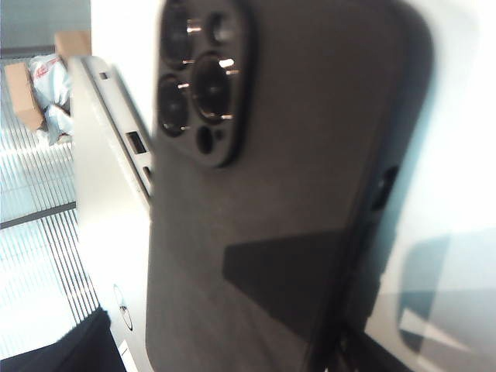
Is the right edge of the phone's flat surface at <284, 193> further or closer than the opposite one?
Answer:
closer
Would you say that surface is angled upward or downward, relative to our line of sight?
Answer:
down
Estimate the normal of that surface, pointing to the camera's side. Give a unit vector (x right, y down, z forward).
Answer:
x=-0.74, y=0.20, z=-0.64
